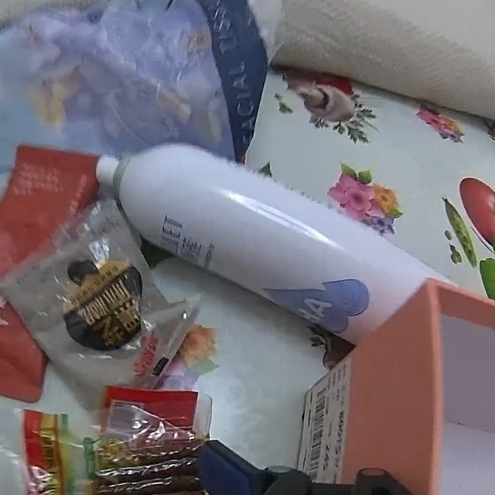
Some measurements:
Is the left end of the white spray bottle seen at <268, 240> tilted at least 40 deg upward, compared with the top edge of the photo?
no
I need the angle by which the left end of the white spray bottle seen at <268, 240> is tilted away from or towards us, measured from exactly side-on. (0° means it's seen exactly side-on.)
1 deg away
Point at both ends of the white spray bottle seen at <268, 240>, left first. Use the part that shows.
<97, 165> and <428, 334>
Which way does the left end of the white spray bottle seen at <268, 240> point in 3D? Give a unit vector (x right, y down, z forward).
(-0.90, -0.43, 0.06)
